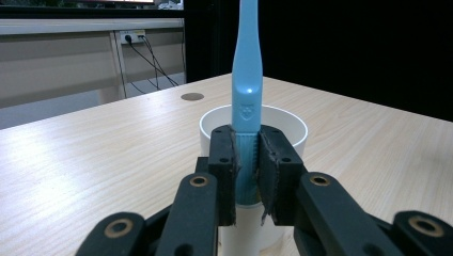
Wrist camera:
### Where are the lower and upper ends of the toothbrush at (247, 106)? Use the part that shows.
(247, 204) and (247, 0)

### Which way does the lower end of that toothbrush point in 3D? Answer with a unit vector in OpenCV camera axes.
(0.01, 0.99, 0.16)

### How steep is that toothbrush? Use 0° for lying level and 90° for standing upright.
72 deg.

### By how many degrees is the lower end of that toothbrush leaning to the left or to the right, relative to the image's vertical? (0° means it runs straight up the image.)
0 deg.

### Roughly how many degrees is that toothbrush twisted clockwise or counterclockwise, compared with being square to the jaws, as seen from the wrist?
1 deg CCW.

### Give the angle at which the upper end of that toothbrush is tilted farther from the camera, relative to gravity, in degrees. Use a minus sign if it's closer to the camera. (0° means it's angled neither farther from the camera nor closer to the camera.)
18

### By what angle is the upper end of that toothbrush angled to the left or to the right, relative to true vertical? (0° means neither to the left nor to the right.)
4 deg left.

